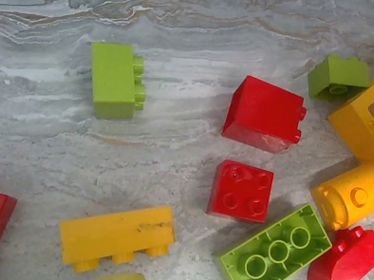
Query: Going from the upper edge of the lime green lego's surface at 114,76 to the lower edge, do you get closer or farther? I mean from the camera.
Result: closer
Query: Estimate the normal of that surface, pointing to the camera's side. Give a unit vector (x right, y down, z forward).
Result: (0.14, -0.22, -0.97)
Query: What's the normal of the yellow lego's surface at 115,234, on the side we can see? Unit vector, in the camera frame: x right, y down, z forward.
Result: (0.15, -0.22, -0.97)
